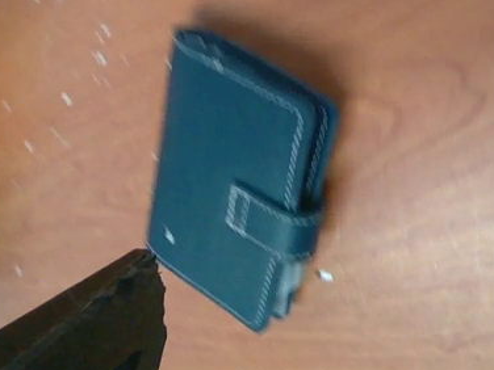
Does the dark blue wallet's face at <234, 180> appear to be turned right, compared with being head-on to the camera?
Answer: no
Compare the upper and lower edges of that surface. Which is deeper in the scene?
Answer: the lower edge
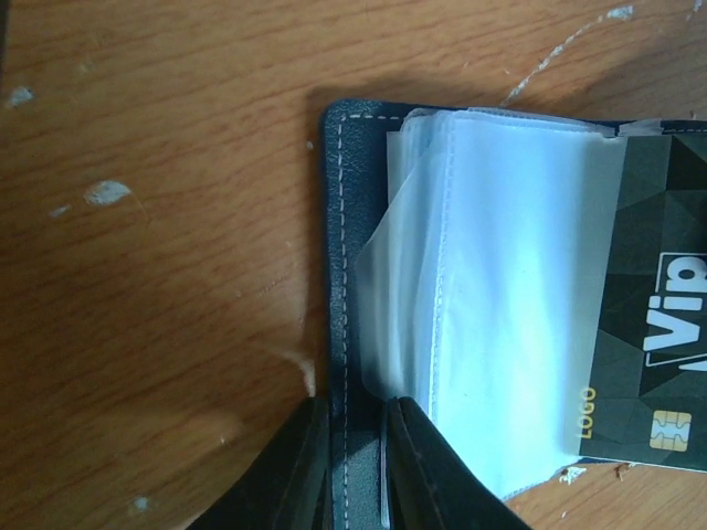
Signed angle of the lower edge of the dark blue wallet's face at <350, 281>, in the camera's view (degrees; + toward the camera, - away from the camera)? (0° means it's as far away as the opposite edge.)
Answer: -13
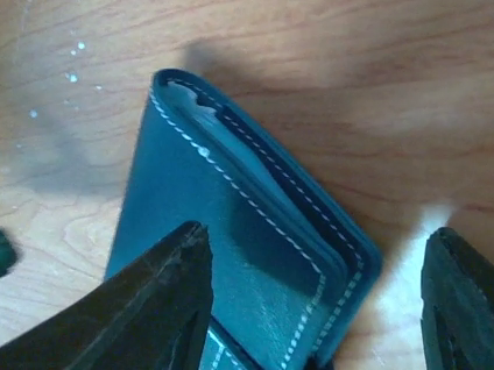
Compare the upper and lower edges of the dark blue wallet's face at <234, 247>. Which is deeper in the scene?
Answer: the lower edge
